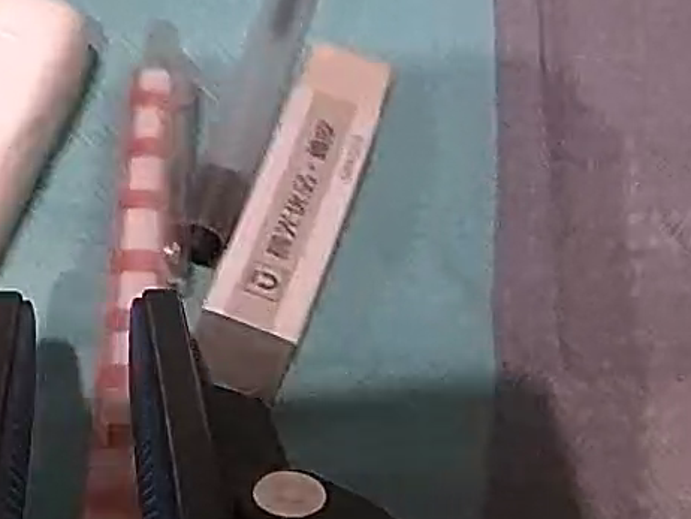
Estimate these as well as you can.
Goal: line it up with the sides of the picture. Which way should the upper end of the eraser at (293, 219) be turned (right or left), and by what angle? Turn it left by 20 degrees.
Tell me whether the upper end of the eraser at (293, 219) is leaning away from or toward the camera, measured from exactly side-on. Away from the camera.
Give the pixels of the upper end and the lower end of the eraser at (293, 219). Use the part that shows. (351, 49) and (229, 387)
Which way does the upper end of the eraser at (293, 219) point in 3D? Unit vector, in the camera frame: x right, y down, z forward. (0.28, -0.88, 0.39)
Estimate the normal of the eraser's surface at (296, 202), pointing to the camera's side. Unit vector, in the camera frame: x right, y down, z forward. (0.08, -0.40, -0.91)
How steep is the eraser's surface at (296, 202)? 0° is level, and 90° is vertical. 6 degrees.
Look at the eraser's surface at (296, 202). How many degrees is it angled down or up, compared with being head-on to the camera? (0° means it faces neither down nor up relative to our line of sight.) Up by 27 degrees.
